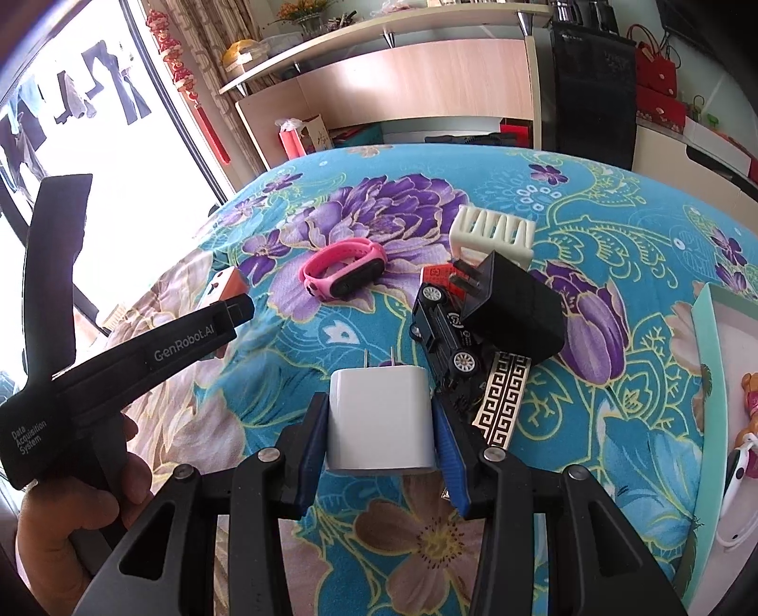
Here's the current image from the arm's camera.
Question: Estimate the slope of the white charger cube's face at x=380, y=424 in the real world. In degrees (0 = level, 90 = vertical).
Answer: 6 deg

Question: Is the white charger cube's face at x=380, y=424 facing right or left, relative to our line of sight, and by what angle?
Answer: 8 deg left

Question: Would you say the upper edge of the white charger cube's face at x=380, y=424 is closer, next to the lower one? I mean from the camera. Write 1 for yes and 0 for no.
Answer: 0

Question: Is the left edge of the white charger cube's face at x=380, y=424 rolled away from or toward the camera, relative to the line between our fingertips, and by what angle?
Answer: 9 deg away

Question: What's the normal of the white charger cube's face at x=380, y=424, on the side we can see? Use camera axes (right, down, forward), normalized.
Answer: [-0.15, -0.59, -0.79]

